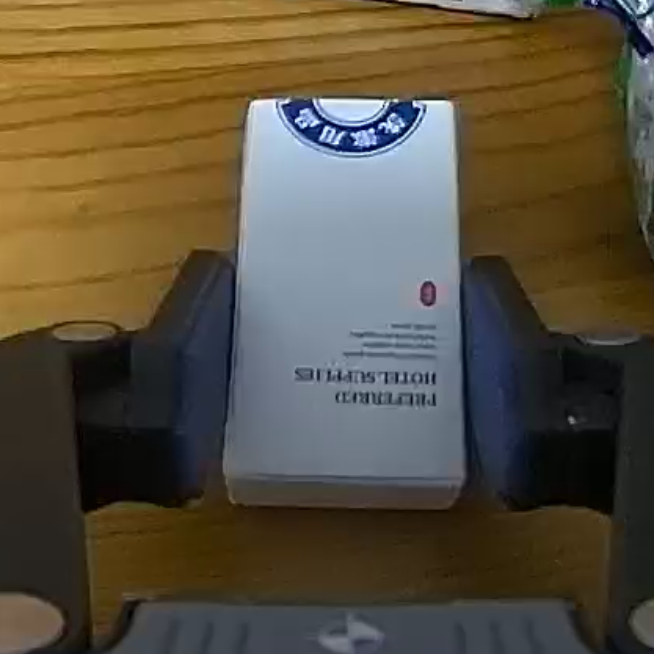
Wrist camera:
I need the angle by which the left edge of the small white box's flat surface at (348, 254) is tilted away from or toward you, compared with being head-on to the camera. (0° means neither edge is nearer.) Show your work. Normal (right, down, forward): (0.03, -0.40, -0.92)
Result: 3 deg toward
